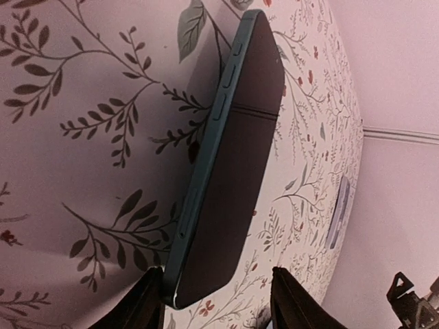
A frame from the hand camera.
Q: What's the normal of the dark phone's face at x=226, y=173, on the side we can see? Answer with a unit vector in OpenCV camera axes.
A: [0.86, 0.19, -0.48]
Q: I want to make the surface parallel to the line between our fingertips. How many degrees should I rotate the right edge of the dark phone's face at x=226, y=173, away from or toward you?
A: turn it toward me by 59 deg
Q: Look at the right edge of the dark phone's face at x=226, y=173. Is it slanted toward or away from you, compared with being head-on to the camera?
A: away
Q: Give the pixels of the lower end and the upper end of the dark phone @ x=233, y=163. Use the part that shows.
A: x=192, y=313 and x=269, y=12
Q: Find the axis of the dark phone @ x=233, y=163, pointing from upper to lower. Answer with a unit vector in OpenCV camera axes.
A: [-0.25, 0.97, -0.07]
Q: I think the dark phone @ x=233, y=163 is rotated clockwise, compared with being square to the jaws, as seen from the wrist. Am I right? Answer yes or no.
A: yes
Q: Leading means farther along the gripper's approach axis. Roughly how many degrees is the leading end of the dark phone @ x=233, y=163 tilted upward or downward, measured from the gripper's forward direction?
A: up by 60 deg
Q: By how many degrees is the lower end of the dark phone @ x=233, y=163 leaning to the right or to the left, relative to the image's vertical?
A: left by 14 deg
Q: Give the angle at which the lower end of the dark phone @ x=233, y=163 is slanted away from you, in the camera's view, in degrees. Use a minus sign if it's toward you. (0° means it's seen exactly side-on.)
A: -8
